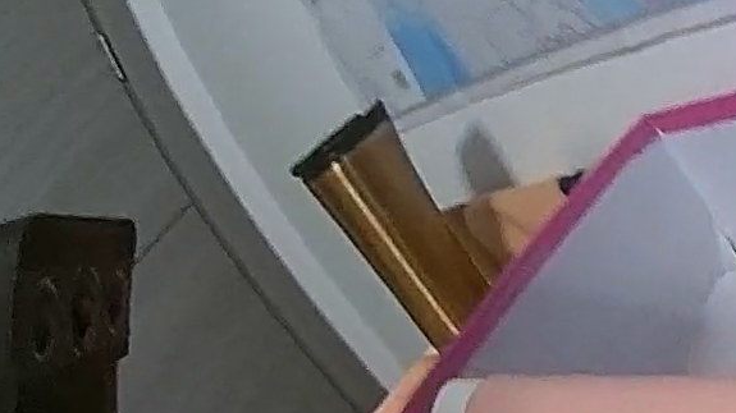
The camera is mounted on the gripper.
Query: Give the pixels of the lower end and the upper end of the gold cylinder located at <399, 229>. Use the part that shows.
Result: <468, 325> and <335, 130>
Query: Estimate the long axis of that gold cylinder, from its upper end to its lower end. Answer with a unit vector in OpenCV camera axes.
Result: [0.59, 0.78, 0.22]
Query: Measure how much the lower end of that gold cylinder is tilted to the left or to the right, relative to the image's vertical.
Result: 34 degrees right
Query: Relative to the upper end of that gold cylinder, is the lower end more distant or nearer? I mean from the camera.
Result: More distant
